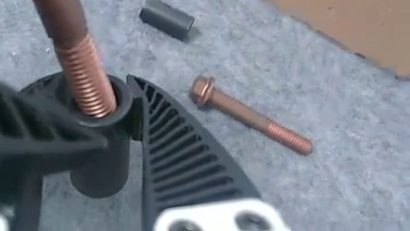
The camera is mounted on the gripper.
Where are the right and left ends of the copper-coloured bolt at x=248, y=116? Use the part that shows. x=312, y=150 and x=192, y=85
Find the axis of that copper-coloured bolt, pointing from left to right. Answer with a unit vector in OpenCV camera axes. [0.87, 0.46, 0.20]
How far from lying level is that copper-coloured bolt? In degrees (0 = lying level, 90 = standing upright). 5 deg
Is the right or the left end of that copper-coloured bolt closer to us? Left
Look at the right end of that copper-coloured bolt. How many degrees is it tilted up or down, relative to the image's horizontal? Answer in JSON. {"direction": "down", "degrees": 29}
